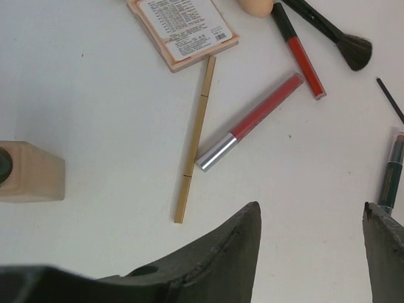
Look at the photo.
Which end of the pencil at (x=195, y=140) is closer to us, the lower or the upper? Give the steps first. Ends: upper (x=213, y=56); lower (x=177, y=223)
Axis, lower to upper (right, down, forward): (0.20, -0.96, 0.20)
Result: The lower end
